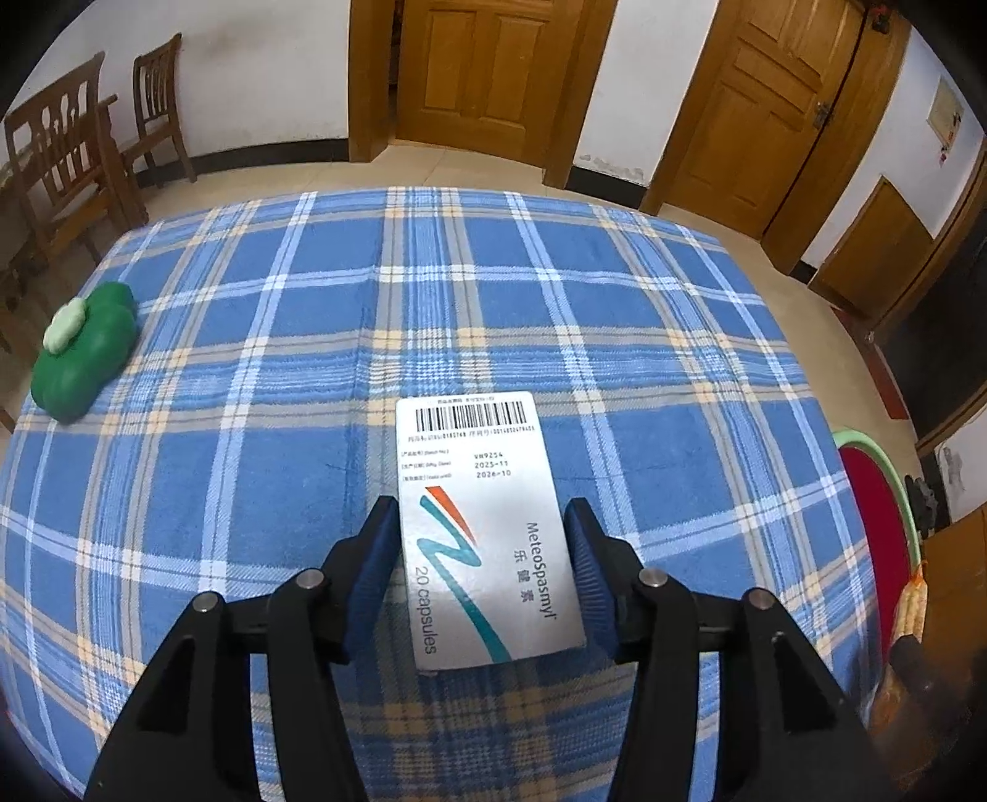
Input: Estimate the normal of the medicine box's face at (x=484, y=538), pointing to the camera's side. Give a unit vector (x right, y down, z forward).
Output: [0.09, -0.55, -0.83]
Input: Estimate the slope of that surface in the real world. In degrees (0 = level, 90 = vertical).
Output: 3 deg
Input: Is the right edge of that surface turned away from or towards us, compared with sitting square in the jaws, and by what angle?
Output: away from us by 4 deg
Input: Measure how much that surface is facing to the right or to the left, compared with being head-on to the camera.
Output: to the right by 4 deg
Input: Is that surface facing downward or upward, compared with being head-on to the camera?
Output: upward
